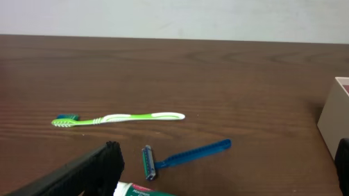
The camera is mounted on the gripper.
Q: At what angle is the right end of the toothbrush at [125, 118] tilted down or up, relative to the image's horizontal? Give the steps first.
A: Ends: right [184, 114]; left [51, 123]
Result: 4° up
